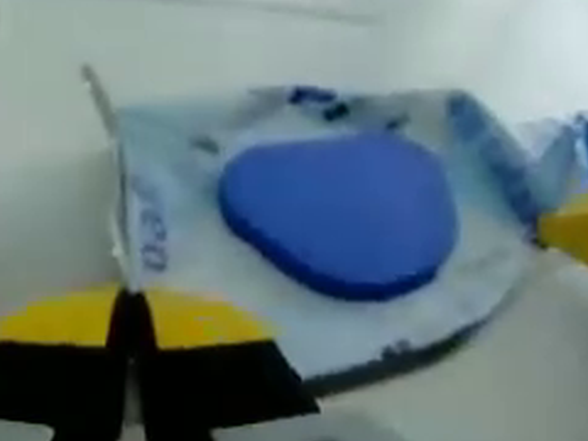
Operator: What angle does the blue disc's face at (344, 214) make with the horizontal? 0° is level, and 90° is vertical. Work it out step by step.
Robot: Normal (right, down, forward): [0.35, -0.64, -0.68]
Up: [0.40, -0.63, -0.66]
Result: 3 deg
